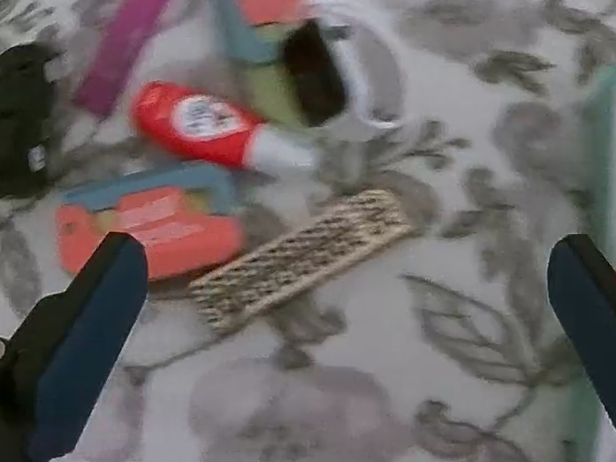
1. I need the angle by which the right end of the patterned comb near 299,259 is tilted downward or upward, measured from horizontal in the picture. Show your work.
Ends: right 398,199; left 199,315
Result: 30° upward
